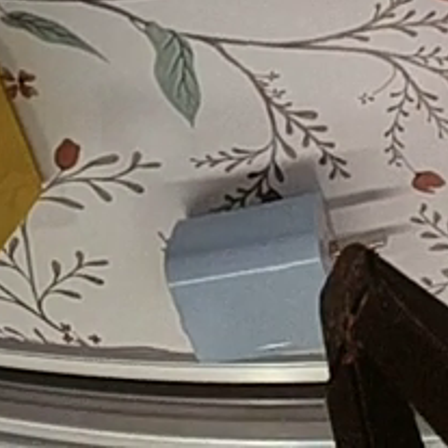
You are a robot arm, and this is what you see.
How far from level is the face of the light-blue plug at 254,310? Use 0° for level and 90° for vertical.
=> 6°.
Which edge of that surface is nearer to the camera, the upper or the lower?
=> The upper edge.
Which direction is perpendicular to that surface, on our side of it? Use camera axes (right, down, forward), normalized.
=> (-0.08, 0.63, -0.77)
